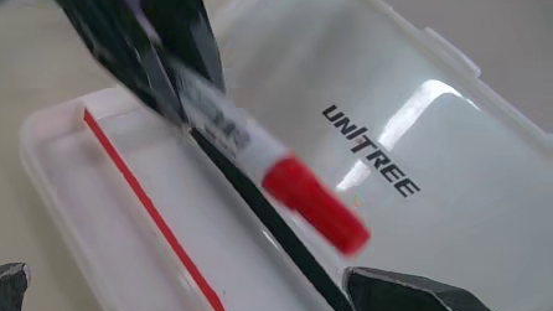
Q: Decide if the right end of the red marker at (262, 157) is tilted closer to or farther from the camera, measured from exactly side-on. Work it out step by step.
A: Ends: right (360, 249); left (166, 68)
Axis, left to right (right, down, forward): x=0.66, y=0.61, z=-0.43
Result: Closer.
